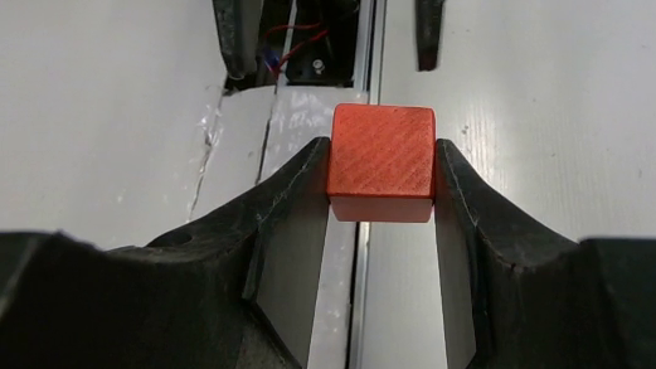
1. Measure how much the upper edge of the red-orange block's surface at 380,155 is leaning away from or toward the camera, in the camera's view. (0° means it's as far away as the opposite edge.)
22° away.
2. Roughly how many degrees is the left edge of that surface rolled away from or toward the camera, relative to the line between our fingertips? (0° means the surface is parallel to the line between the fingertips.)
2° toward.
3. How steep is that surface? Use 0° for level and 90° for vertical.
4°.
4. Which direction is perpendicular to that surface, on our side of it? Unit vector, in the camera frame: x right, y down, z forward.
(-0.11, -0.33, -0.94)
